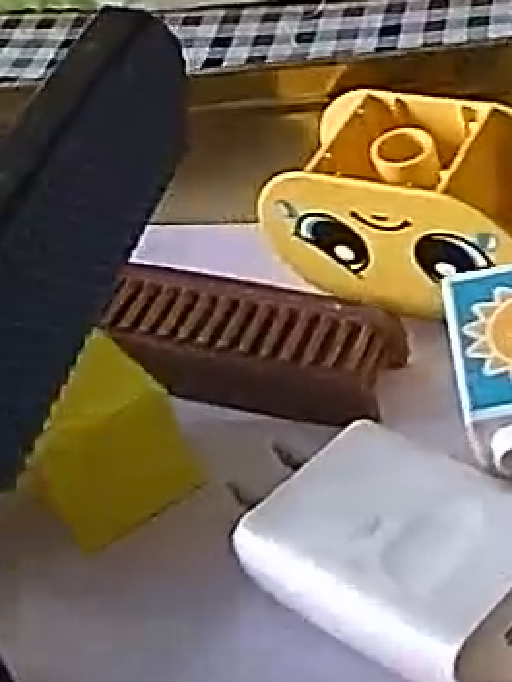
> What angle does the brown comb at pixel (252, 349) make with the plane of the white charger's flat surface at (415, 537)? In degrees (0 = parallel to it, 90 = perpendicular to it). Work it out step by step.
Ends: right (401, 385); left (106, 306)
Axis, left to right (right, down, forward): [0.88, 0.21, -0.43]
Other normal: [-0.24, -0.73, -0.64]
Result: 5 degrees
